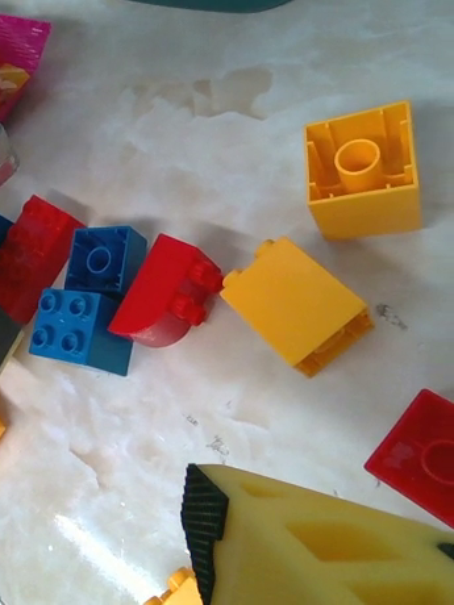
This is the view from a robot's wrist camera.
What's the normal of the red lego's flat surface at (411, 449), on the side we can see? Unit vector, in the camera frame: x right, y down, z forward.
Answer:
[-0.24, -0.23, -0.94]
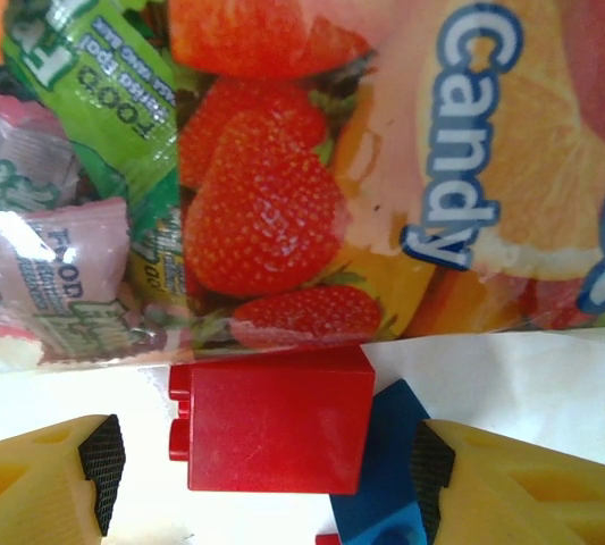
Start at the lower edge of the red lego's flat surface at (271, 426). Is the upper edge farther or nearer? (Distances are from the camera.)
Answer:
nearer
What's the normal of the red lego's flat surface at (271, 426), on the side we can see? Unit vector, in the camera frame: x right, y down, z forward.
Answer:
[0.11, 0.24, -0.97]
